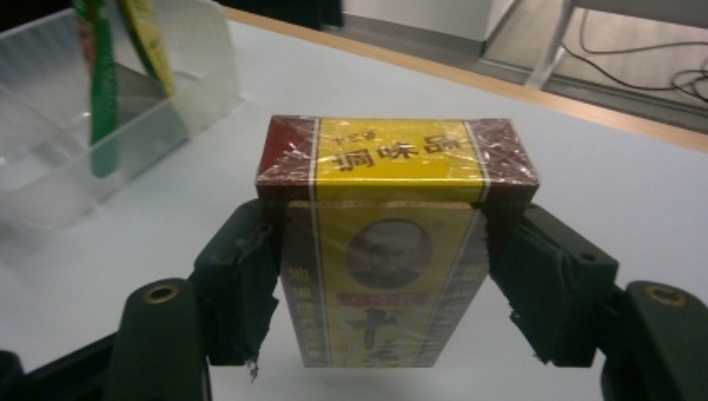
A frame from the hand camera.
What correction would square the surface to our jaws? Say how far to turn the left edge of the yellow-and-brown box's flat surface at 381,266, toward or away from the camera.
turn it 1° away from the camera
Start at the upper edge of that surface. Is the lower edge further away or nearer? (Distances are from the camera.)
further away
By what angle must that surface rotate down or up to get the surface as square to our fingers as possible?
turn it 28° up
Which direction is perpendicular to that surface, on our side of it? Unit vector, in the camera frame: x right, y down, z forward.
[0.02, 0.72, -0.70]
